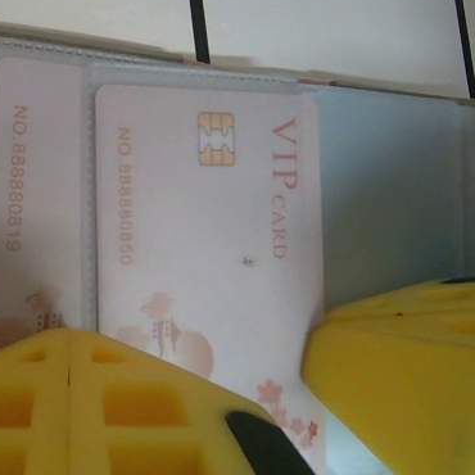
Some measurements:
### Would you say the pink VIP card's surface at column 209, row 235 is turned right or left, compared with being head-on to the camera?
Right

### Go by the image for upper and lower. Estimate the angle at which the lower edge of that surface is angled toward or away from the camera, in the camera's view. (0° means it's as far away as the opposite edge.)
3° away from the camera

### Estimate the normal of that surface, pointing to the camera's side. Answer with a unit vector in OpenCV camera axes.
(0.60, 0.05, -0.80)

